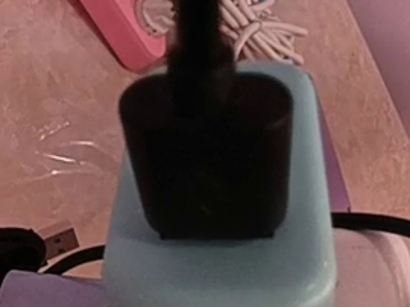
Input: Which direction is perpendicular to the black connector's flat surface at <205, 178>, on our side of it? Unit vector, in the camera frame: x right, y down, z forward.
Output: x=-0.10, y=0.66, z=-0.75
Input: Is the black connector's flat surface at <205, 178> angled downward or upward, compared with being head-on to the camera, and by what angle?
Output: 44° down.
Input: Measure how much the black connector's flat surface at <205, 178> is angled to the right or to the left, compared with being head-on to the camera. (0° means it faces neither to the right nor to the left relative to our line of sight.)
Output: 8° left.
